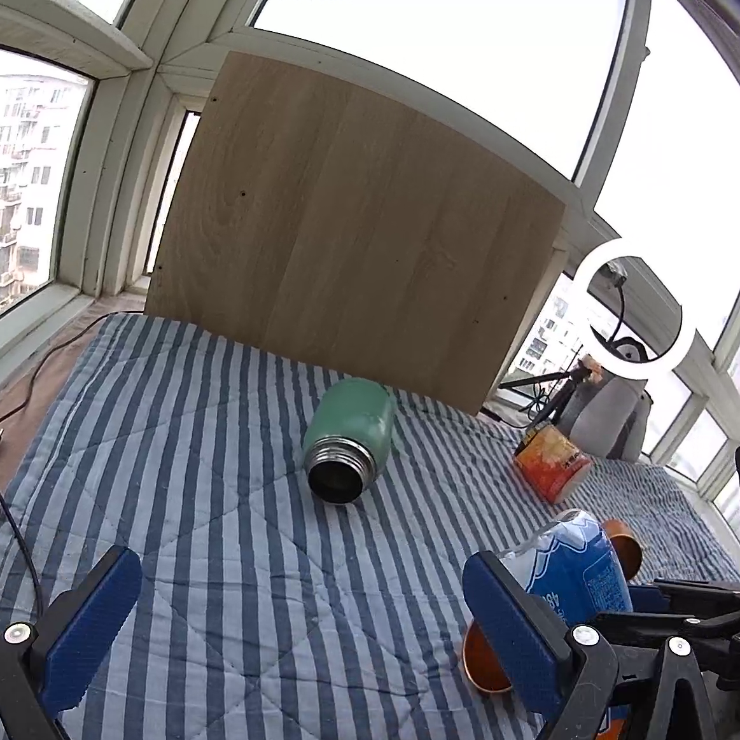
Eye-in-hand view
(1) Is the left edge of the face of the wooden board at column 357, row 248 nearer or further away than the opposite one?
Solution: Nearer
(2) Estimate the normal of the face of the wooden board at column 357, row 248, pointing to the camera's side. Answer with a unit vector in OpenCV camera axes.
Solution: [0.25, 0.36, -0.90]
